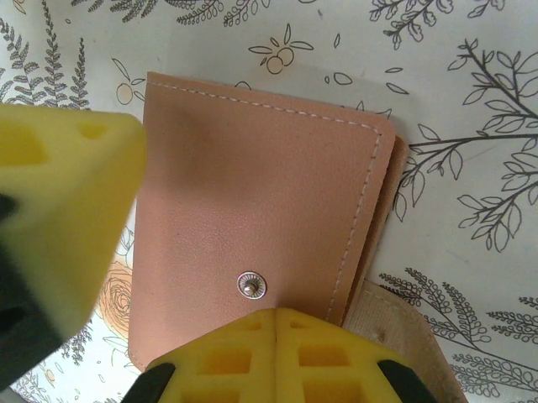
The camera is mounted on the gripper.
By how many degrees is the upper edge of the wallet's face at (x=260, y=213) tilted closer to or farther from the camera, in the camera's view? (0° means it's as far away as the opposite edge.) Closer to the camera by 16°.
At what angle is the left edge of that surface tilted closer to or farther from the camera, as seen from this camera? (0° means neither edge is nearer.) Farther from the camera by 25°.
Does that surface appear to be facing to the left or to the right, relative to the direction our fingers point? To the left.
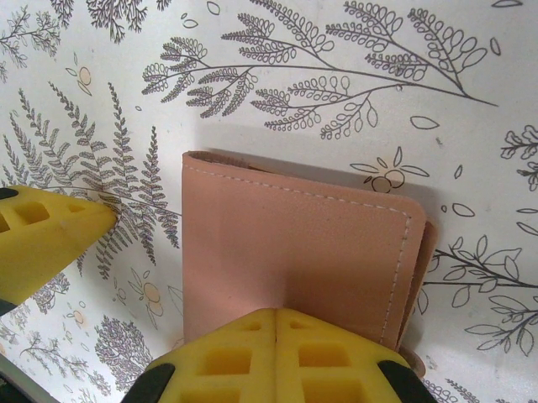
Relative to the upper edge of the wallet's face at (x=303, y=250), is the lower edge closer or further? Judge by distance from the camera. Further.
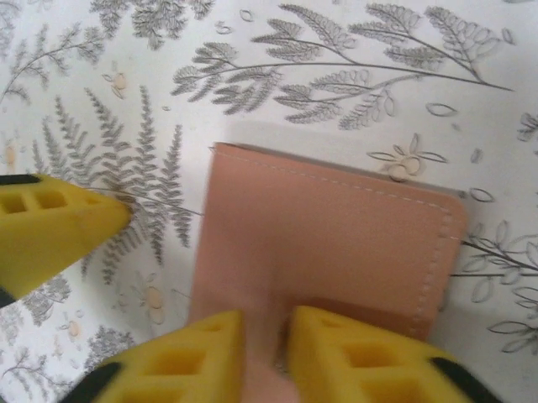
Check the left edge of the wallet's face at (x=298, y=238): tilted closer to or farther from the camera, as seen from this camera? Farther from the camera.
